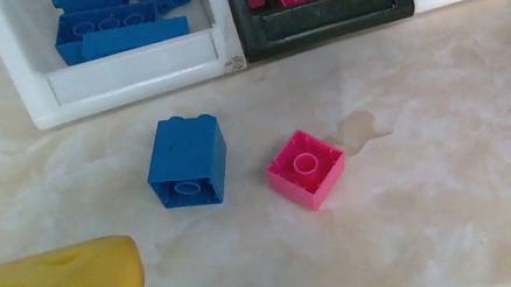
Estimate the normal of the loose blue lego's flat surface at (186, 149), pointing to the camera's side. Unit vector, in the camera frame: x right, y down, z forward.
[-0.14, -0.53, -0.84]

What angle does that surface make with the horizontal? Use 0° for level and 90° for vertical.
1°

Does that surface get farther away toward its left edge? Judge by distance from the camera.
Yes

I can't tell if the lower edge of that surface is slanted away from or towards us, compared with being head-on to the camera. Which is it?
Towards us

